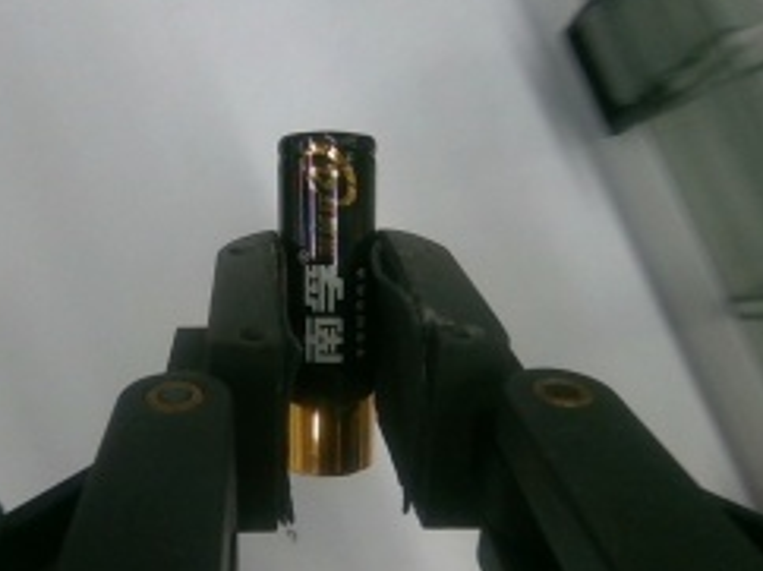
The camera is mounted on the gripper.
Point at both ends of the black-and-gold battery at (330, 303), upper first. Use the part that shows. (328, 133) and (333, 474)
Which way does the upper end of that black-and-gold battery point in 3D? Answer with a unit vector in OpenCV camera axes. [-0.01, -1.00, -0.02]
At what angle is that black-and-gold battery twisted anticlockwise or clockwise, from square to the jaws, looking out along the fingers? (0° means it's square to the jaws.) anticlockwise by 2 deg
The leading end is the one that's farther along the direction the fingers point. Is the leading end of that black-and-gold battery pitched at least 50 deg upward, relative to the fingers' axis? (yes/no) yes
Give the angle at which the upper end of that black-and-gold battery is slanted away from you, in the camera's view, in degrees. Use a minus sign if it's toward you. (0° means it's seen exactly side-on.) -3
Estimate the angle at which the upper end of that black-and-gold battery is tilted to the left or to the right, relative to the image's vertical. left by 1 deg
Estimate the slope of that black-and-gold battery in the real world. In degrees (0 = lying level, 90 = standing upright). 4 deg
